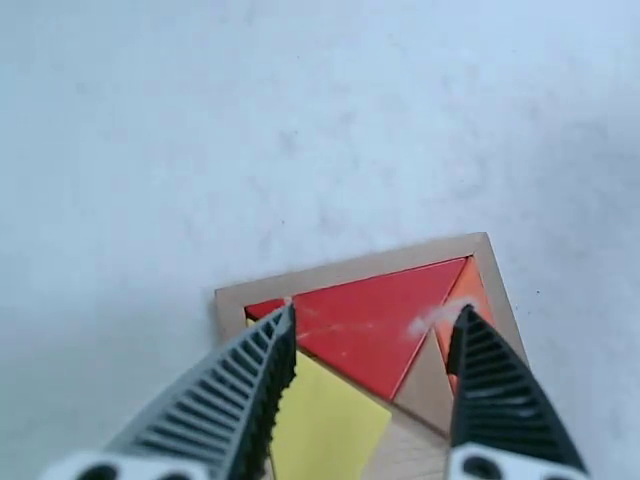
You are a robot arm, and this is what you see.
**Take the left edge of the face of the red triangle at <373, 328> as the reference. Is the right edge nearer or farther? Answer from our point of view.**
farther

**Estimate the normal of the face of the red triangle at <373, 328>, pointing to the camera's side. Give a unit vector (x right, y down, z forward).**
x=0.17, y=-0.21, z=-0.96

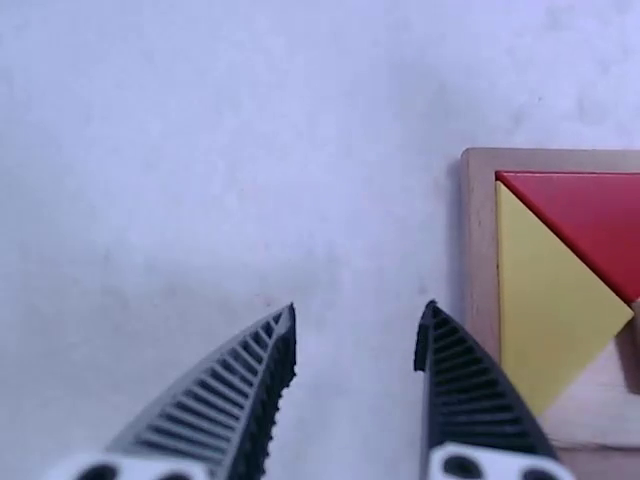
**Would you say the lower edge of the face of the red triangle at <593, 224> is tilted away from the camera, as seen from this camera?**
no

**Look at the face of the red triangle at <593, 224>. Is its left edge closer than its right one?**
yes

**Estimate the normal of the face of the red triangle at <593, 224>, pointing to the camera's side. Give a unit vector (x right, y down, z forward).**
x=0.10, y=-0.13, z=-0.99

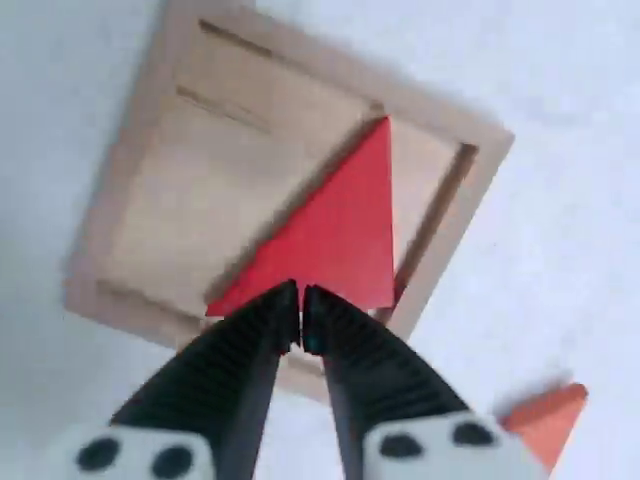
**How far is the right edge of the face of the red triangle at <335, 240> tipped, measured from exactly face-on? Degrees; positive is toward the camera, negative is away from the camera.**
-6

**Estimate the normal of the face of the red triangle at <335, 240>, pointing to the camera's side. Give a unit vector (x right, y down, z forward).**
x=0.06, y=0.28, z=-0.96

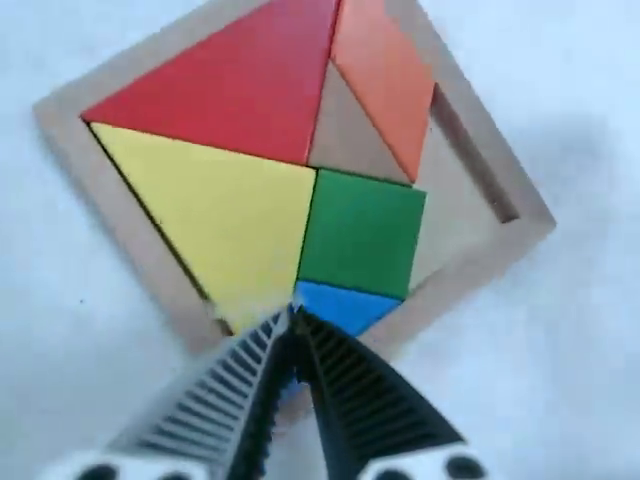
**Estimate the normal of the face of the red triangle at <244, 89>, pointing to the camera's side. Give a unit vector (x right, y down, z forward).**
x=0.13, y=-0.01, z=-0.99

